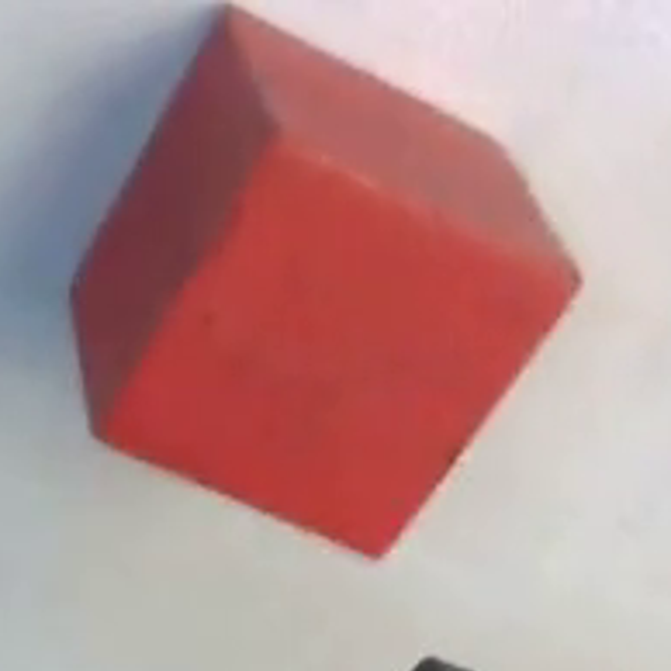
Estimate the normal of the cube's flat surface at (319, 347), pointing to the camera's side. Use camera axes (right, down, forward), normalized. x=0.13, y=0.44, z=-0.89
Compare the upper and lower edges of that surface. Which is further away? the lower edge
